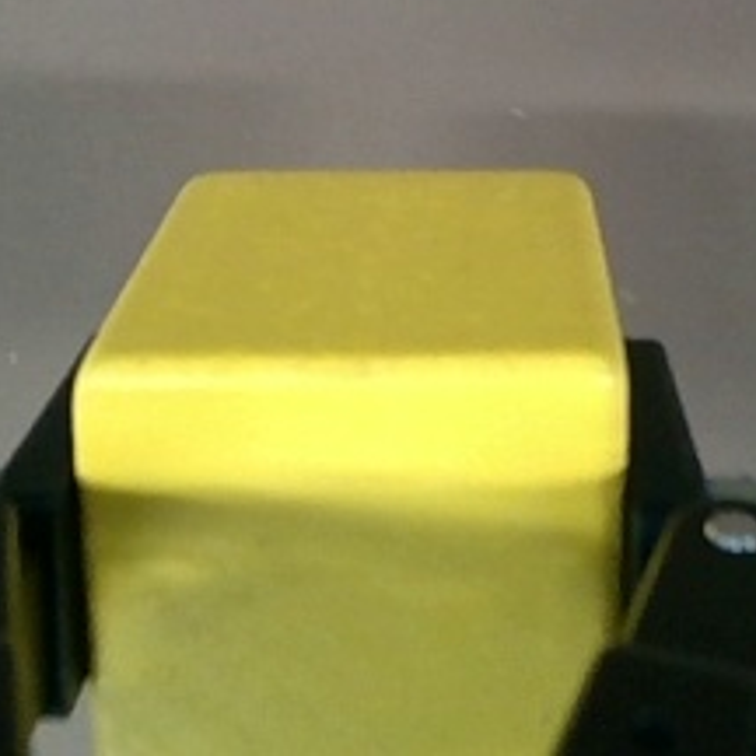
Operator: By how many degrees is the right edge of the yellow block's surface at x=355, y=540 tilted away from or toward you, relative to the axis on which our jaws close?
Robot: 2 degrees away from me
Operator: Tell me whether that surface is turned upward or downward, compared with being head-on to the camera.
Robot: downward
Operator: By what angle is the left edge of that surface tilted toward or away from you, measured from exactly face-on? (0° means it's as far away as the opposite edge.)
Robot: 2 degrees away from me
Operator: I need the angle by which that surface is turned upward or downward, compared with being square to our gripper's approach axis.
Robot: 1 degree downward
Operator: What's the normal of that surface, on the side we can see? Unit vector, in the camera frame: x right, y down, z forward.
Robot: (-0.02, 0.44, -0.90)
